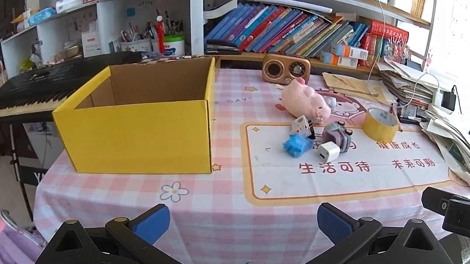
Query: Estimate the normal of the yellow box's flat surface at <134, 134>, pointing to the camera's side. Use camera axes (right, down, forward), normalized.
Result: [0.05, 0.55, -0.83]
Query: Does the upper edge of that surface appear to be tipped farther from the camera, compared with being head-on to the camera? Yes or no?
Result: No
